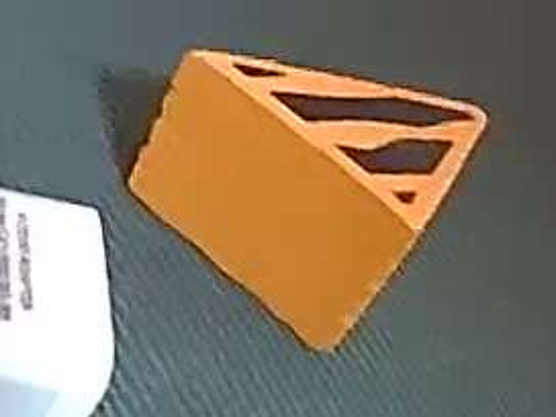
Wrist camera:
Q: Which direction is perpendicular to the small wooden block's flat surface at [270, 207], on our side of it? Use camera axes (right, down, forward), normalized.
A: (-0.43, 0.43, -0.79)
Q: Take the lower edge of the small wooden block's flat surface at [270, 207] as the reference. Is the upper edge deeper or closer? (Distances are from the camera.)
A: Closer
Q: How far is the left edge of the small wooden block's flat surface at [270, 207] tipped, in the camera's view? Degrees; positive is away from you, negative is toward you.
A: 29
